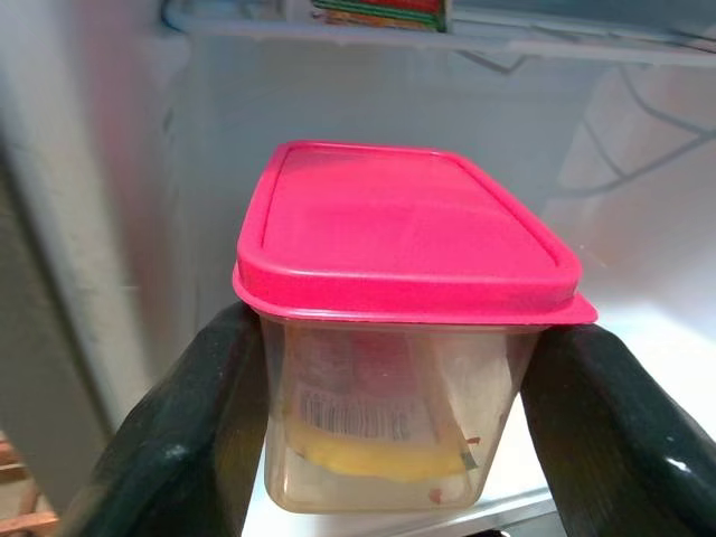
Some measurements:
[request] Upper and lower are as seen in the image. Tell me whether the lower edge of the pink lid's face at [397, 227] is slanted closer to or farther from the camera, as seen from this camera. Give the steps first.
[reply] Normal (right, down, forward): [0.07, -0.89, -0.45]
Result: closer
